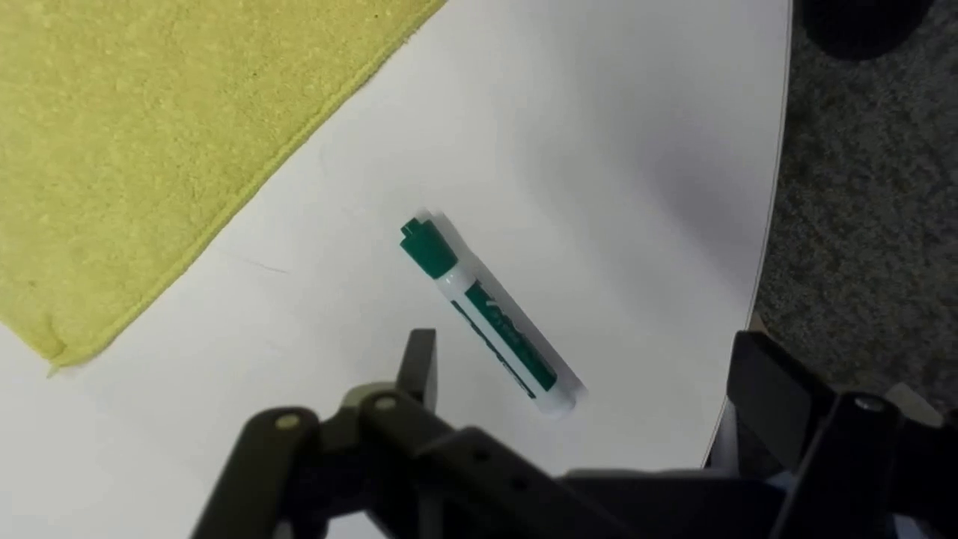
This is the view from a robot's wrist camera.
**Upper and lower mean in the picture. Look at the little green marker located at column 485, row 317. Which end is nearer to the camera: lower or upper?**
Upper

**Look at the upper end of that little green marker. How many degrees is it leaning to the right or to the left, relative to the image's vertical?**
40° left

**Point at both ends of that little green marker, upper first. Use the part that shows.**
column 406, row 223 and column 565, row 413

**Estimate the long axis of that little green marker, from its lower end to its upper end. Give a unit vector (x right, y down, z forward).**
[-0.62, -0.76, -0.18]

